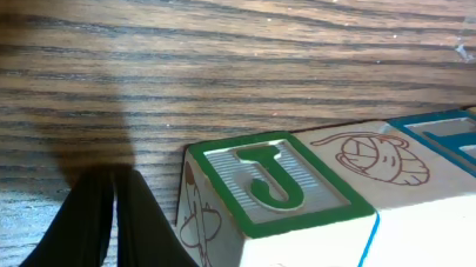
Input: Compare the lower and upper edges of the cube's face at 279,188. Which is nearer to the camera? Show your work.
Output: Normal (right, down, forward): (0.16, -0.82, -0.55)
Result: lower
